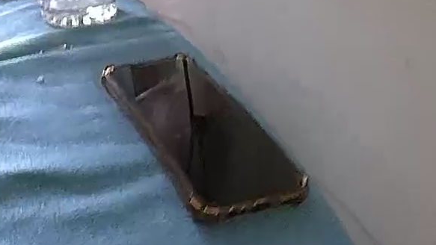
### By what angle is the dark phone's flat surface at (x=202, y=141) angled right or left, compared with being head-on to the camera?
5 degrees right.

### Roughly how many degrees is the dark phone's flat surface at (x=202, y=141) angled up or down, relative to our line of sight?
53 degrees up.

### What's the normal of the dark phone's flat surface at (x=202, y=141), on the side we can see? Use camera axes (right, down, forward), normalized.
x=0.07, y=-0.82, z=-0.56

